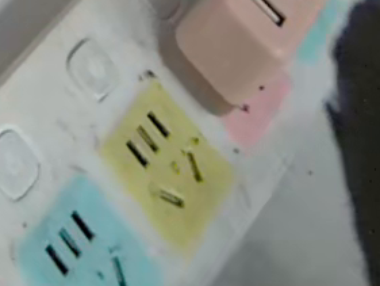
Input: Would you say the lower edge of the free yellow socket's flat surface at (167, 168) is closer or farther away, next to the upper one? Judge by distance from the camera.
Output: Closer.
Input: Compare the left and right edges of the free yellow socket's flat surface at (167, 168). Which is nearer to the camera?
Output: Left.
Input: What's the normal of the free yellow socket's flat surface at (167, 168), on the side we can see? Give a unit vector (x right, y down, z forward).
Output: [0.45, -0.31, -0.83]
